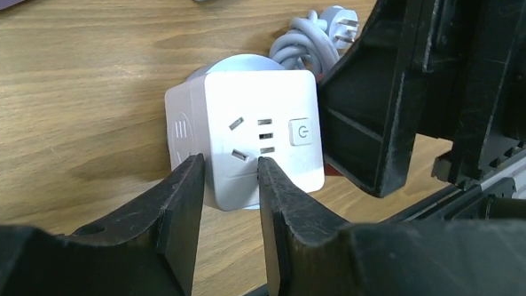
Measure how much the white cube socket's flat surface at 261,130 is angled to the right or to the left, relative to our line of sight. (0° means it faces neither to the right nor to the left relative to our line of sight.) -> 30° right
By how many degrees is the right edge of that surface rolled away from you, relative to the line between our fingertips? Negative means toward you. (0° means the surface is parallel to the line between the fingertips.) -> 28
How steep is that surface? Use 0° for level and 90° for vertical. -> 7°
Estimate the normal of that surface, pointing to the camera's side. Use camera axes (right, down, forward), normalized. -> x=0.51, y=0.03, z=-0.86
